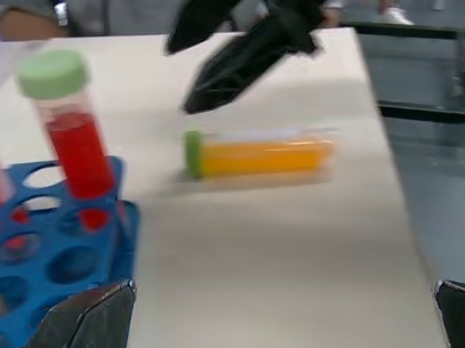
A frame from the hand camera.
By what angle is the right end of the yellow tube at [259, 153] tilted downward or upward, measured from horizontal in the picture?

up by 3°

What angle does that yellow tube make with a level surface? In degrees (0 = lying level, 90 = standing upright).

4°

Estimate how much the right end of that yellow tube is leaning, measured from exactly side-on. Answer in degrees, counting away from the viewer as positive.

6

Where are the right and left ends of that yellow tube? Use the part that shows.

[332, 150] and [186, 157]

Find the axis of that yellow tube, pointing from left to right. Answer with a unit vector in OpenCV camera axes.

(1.00, -0.05, 0.05)

